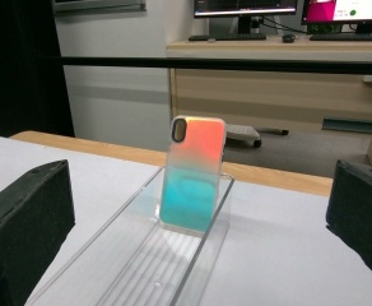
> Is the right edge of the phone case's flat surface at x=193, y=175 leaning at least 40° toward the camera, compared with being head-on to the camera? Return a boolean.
False
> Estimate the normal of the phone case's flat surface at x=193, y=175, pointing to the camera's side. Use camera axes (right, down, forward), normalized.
(-0.32, -0.03, -0.95)
